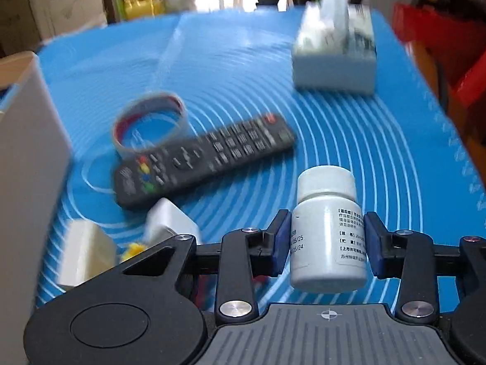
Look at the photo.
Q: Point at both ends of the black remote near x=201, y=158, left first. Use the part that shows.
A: x=113, y=192 and x=292, y=126
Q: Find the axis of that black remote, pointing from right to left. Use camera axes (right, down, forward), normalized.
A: [-0.91, 0.36, -0.18]
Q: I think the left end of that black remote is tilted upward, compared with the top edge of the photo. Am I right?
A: no
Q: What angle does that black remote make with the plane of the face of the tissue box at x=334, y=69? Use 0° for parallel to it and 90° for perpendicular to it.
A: 37°
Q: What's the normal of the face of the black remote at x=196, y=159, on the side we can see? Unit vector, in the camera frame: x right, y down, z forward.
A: [-0.07, -0.58, -0.81]
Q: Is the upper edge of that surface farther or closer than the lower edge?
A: farther
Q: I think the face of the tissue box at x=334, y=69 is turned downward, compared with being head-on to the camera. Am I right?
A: yes
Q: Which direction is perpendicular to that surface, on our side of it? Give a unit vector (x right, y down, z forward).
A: [-0.23, 0.77, -0.60]
